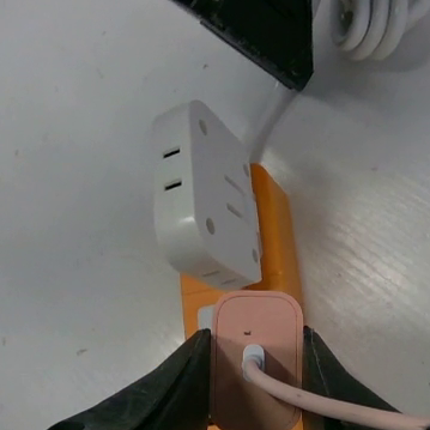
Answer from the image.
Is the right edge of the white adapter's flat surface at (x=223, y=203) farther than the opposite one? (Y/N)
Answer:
Y
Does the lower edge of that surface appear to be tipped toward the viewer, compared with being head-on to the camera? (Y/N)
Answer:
Y
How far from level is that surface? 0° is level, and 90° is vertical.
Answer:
80°.
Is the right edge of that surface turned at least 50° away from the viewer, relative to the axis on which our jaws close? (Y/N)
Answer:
Y
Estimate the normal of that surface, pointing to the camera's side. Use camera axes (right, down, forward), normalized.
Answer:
[0.82, -0.31, -0.48]
